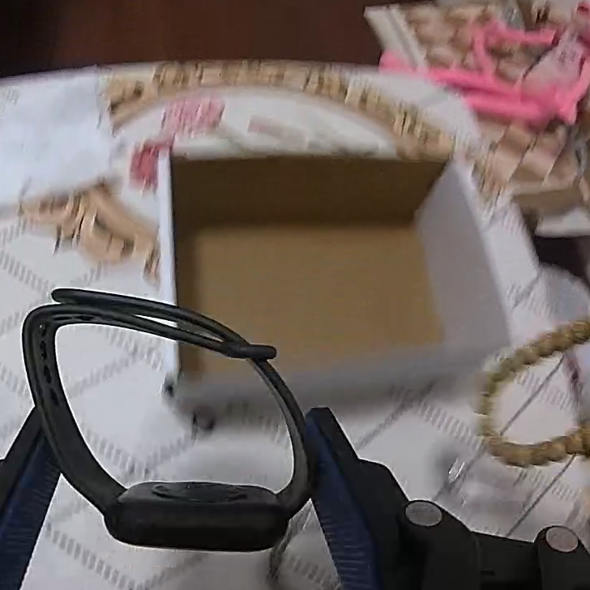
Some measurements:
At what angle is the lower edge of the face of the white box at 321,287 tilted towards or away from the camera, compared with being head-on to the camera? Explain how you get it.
Normal (right, down, forward): x=0.20, y=-0.37, z=-0.90
Result: 24 deg towards.
